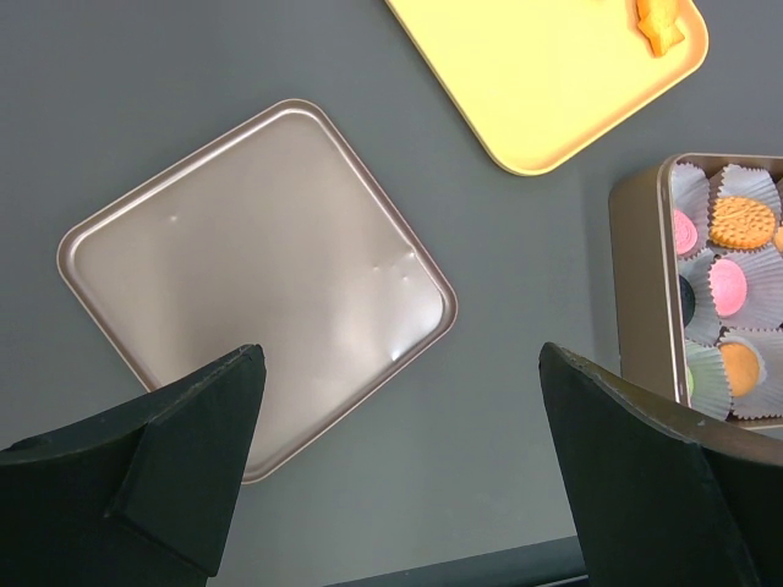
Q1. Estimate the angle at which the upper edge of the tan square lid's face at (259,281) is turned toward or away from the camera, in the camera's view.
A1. 6° away from the camera

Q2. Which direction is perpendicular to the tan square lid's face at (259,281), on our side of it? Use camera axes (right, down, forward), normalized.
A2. x=0.18, y=-0.08, z=-0.98

